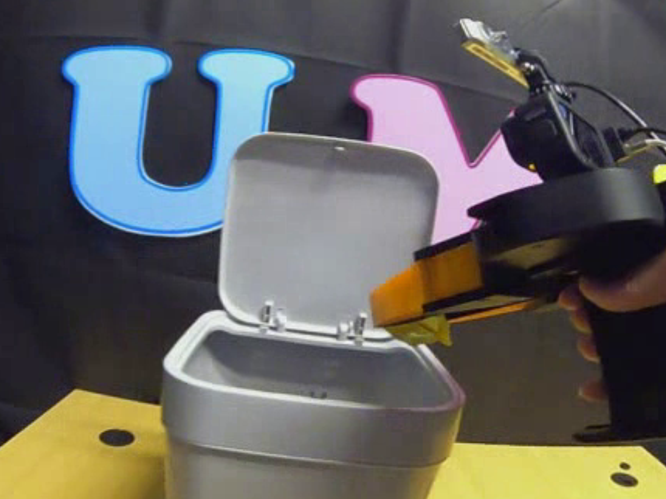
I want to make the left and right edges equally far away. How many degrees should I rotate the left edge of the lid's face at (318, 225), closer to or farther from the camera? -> turn it 3° farther from the camera
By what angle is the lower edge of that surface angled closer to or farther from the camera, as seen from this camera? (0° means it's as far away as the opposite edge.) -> 9° farther
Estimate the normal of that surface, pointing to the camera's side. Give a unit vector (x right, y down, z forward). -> [0.09, 0.21, -0.97]
